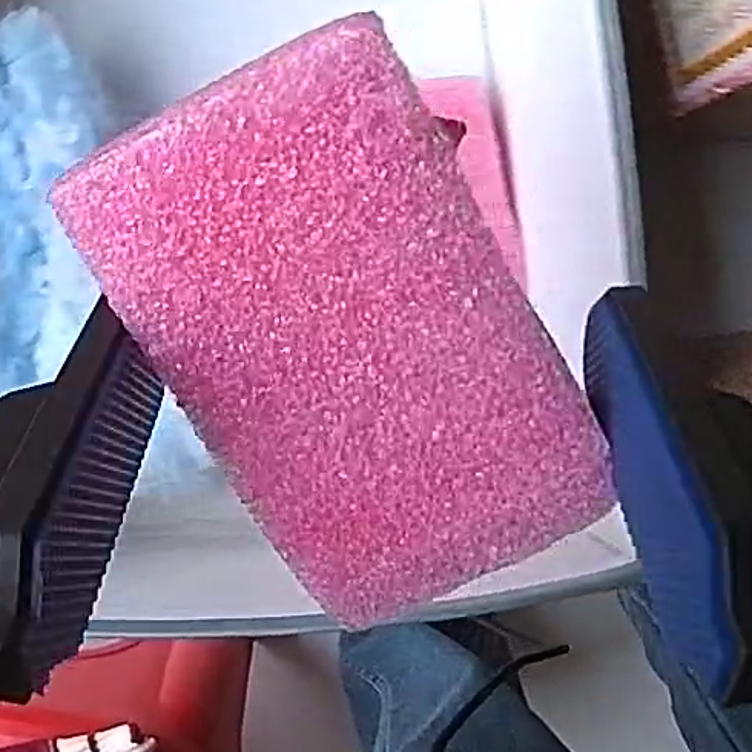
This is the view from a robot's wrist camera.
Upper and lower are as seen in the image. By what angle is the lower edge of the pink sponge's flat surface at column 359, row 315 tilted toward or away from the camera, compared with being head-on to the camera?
15 deg away
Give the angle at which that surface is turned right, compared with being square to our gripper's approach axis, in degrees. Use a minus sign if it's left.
1
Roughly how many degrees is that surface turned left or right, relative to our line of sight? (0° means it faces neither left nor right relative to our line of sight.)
1 deg right
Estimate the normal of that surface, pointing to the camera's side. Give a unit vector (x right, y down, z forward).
[0.04, 0.31, -0.95]
